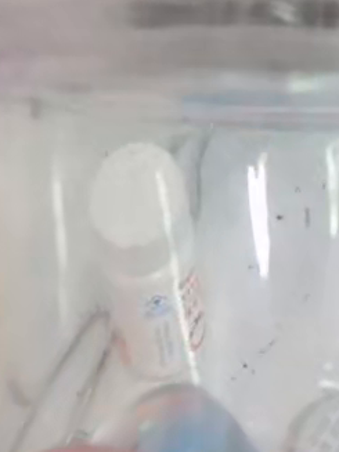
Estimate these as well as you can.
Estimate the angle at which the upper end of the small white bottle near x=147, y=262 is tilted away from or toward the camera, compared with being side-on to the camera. Away by 3°
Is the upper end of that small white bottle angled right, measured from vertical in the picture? No
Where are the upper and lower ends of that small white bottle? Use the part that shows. x=127, y=142 and x=167, y=383
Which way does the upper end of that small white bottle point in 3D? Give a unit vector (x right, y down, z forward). [-0.18, -0.98, 0.08]
